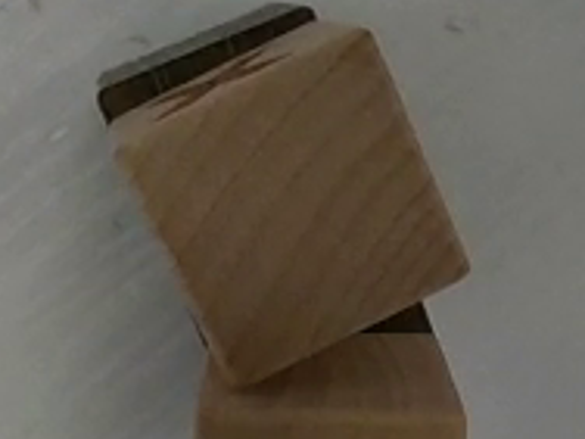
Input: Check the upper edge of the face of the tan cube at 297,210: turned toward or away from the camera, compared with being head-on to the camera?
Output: Toward
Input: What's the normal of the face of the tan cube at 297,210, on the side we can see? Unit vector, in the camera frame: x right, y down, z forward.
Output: [0.10, 0.18, -0.98]
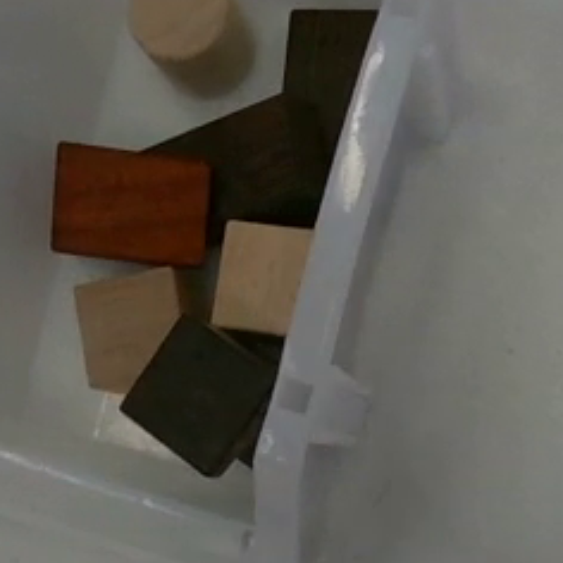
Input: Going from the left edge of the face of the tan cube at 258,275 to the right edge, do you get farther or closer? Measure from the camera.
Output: Closer
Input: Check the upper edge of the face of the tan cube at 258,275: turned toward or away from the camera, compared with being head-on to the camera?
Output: Away
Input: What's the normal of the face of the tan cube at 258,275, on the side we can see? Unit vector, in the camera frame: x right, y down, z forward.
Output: [-0.19, -0.19, -0.96]
